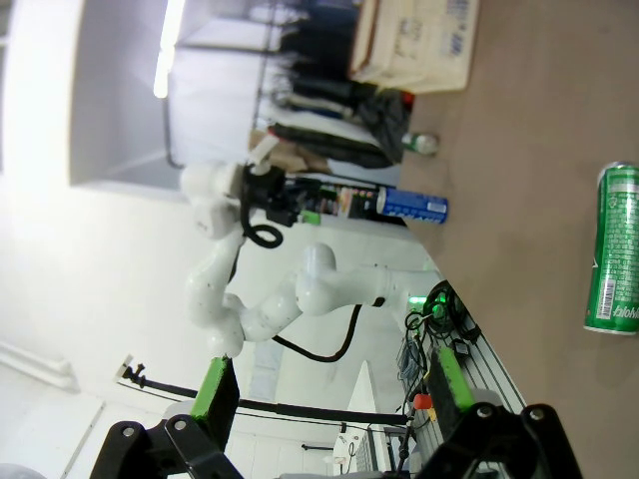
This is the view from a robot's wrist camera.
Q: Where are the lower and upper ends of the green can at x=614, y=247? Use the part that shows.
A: x=606, y=332 and x=613, y=162
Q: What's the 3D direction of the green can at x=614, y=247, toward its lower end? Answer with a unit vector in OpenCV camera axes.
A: [-0.16, 0.98, -0.11]
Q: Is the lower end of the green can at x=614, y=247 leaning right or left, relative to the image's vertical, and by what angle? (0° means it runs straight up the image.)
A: left by 2°
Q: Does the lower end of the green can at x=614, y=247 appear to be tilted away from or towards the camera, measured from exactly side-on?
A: towards
